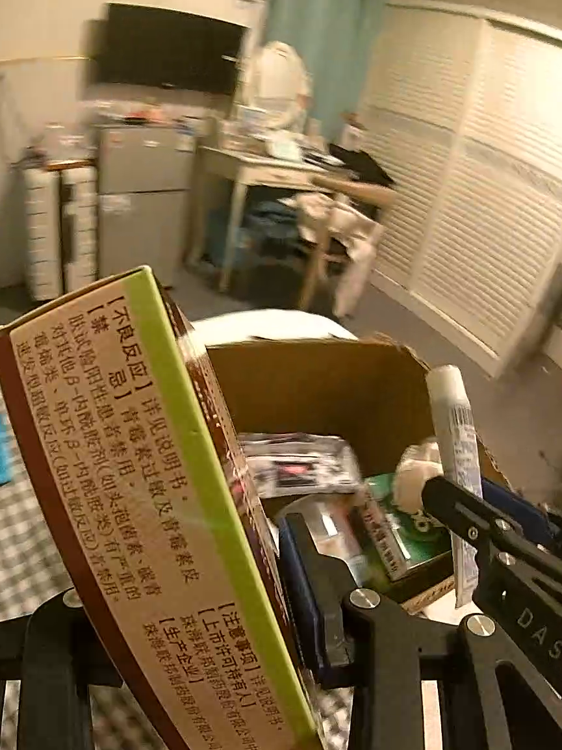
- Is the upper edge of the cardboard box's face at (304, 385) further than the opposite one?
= no
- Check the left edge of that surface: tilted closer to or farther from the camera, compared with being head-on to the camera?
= closer
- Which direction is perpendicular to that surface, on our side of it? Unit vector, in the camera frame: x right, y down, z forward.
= x=0.41, y=0.59, z=-0.70
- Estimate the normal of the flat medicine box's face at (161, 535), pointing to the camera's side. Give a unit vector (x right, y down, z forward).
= x=0.14, y=-0.08, z=-0.99
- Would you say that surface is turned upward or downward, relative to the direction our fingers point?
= up
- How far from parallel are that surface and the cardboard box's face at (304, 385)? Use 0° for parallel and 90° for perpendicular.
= 46 degrees
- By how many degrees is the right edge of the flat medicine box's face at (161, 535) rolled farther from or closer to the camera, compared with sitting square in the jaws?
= 2 degrees closer
